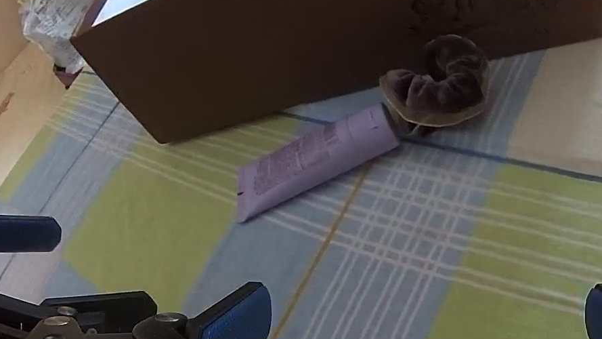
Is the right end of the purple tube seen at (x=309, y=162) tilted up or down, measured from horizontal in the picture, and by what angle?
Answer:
27 degrees up.
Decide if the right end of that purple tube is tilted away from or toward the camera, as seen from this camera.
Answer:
Toward.
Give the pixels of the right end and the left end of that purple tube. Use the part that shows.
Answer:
(x=391, y=121) and (x=228, y=203)
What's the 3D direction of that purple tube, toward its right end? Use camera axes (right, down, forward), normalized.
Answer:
(0.81, -0.40, -0.43)
